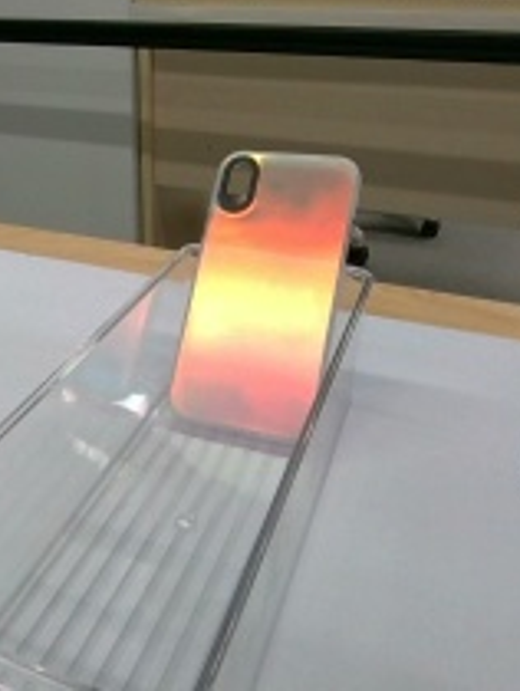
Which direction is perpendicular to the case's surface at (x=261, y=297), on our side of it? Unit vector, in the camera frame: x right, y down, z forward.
x=-0.16, y=-0.19, z=-0.97
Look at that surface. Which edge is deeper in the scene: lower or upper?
upper
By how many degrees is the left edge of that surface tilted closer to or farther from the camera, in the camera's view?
9° farther
